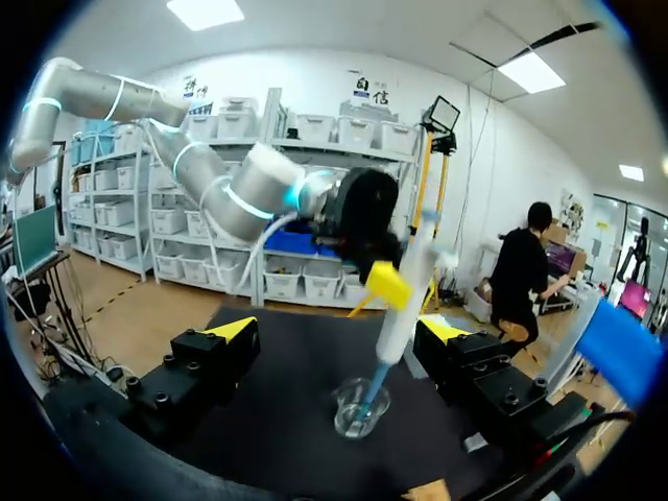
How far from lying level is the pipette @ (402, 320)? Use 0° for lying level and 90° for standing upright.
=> 88 deg
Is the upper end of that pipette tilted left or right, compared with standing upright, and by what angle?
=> Right by 2 deg
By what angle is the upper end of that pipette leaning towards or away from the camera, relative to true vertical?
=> 0 deg
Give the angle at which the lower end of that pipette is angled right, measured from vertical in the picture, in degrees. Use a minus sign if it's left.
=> -20
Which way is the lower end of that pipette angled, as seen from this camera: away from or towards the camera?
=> Away from the camera
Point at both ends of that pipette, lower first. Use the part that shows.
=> (358, 420) and (433, 213)
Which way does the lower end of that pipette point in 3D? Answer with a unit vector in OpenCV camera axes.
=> [-0.14, 0.93, 0.33]
